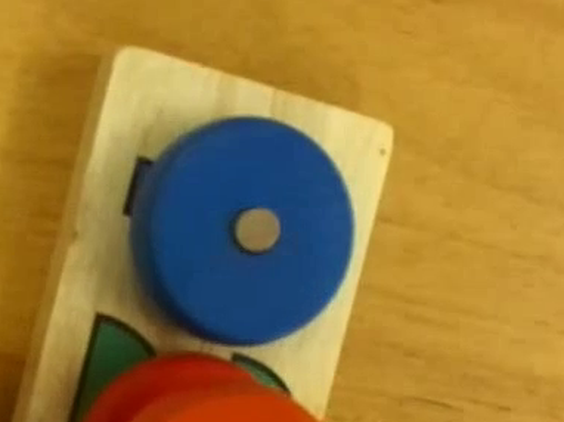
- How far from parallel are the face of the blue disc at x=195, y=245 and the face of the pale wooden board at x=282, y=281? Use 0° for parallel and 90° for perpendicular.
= 0°
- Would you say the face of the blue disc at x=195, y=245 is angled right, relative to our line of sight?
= yes
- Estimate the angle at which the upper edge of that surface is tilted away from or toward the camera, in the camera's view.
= 1° toward
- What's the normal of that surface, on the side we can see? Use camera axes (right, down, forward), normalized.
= (0.38, 0.00, -0.93)
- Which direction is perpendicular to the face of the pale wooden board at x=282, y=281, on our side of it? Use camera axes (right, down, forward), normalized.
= (0.38, 0.00, -0.92)
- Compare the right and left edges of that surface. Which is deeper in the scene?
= right
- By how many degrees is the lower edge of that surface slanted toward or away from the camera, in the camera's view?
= 4° away
